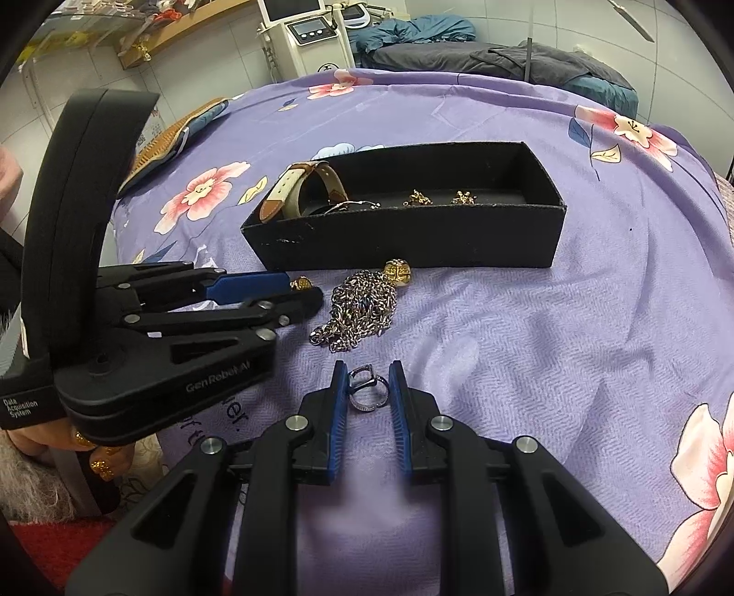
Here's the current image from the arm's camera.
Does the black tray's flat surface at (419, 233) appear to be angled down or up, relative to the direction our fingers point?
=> Down
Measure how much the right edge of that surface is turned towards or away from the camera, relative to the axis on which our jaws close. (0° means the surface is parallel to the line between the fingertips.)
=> 13° towards
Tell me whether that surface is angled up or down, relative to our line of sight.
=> Down
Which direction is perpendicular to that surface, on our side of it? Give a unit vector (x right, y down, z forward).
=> (-0.22, 0.76, -0.61)
